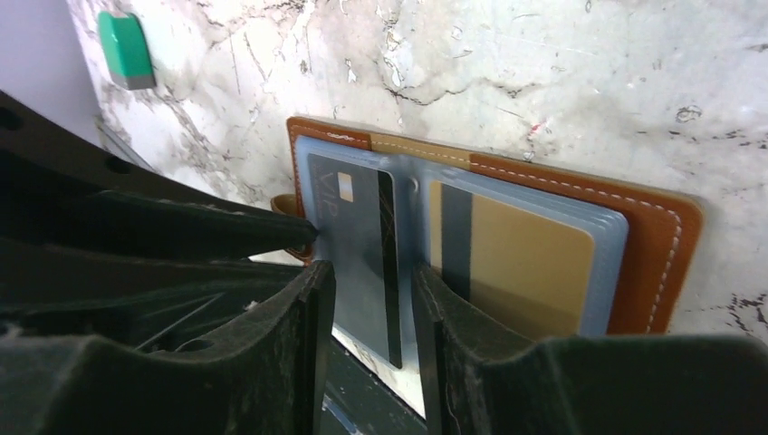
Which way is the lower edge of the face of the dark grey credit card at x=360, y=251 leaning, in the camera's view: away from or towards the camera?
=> away
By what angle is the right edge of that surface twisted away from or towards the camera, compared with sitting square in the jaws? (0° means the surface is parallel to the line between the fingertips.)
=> towards by 45°
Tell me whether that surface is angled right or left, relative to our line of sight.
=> left
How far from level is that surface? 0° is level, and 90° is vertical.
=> 1°
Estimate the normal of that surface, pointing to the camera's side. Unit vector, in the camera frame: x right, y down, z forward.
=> (-0.71, 0.30, -0.63)
